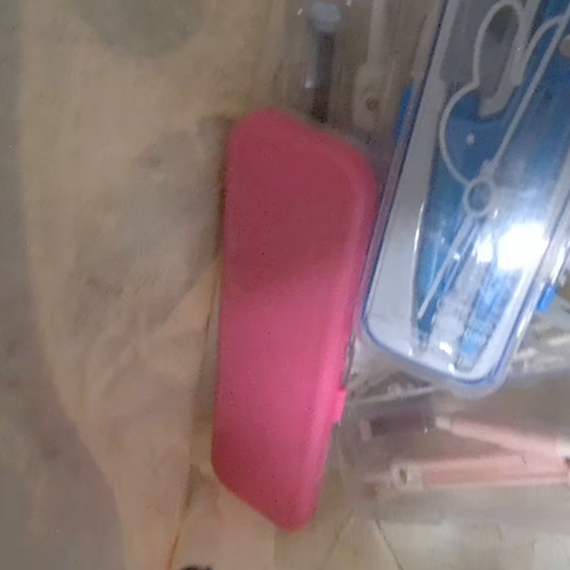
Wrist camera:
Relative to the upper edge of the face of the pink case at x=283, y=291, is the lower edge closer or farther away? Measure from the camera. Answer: farther away
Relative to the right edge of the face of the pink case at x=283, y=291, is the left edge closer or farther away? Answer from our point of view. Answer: farther away
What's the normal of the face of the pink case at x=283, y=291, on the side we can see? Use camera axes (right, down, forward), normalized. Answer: [-0.62, 0.36, -0.70]
